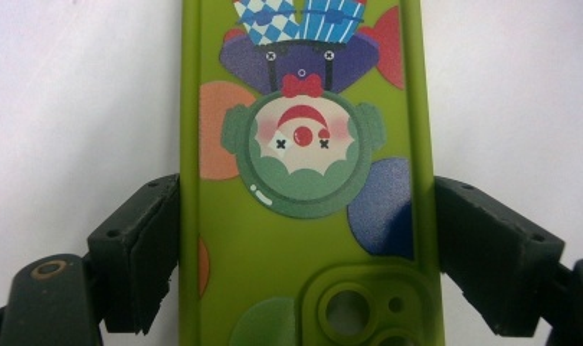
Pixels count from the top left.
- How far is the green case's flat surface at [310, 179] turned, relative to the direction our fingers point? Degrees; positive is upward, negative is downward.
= 24
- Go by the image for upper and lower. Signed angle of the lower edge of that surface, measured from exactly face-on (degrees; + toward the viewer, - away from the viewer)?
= 6
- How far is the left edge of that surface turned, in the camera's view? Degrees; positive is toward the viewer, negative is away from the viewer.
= 6
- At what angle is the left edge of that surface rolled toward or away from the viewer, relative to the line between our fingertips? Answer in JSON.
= {"direction": "none", "degrees": 0}
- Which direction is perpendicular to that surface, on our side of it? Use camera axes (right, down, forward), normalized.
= [0.05, -0.12, -0.99]
